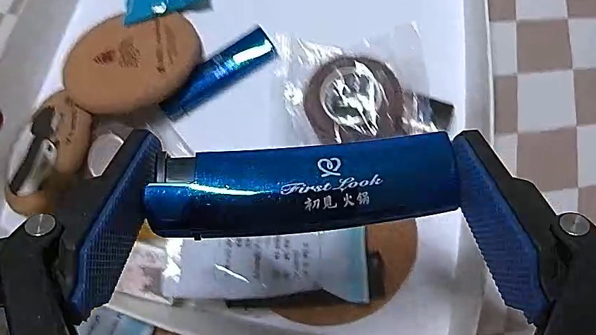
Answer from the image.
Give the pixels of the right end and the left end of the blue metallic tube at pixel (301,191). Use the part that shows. (456,167) and (144,200)
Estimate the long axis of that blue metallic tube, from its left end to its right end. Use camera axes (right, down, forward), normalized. [0.99, -0.10, 0.07]
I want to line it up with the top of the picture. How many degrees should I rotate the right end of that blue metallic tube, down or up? Turn it down by 6°.
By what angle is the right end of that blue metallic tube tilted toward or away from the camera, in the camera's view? Away by 5°.
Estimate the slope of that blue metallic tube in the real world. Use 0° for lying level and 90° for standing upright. 13°.
